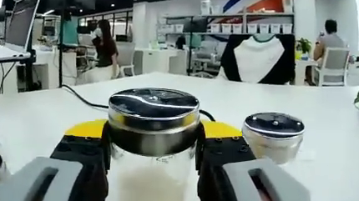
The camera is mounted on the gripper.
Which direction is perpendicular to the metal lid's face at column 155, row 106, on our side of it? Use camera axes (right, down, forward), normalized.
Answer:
(0.07, -0.90, -0.44)
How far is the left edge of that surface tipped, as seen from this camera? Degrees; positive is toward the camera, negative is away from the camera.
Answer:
4
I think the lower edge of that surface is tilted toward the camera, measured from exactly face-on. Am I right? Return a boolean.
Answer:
True
